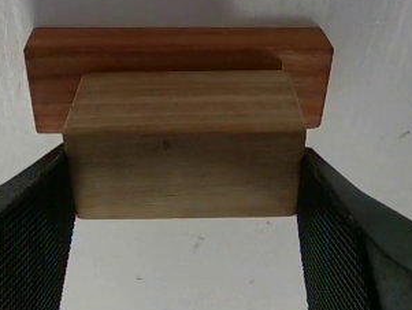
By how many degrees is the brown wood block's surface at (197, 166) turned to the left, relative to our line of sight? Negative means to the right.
0
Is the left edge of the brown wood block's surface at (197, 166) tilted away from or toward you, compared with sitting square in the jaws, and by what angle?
2° toward
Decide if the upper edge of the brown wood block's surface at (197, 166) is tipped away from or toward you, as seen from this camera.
Toward
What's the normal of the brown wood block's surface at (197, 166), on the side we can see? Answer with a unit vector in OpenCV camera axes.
(0.02, 0.59, -0.81)
